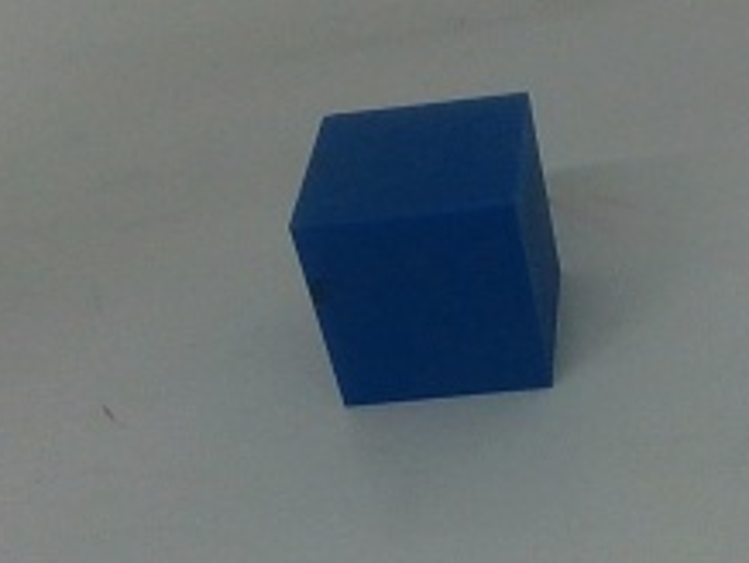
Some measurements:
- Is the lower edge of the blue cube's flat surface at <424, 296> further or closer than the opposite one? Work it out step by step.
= Normal (right, down, forward): (-0.10, 0.57, -0.82)
Result: Further.
